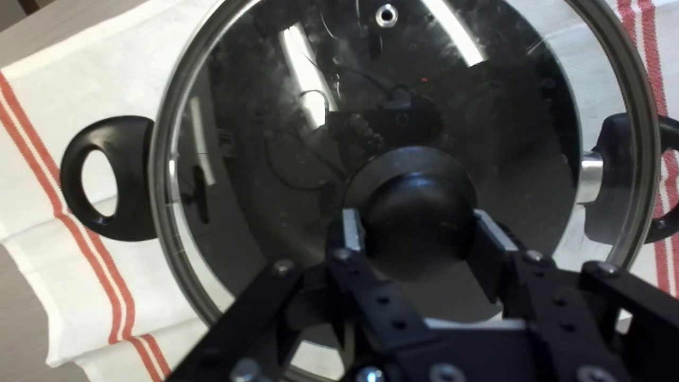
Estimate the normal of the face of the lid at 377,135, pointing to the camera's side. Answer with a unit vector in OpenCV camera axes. (0.00, 0.26, -0.96)
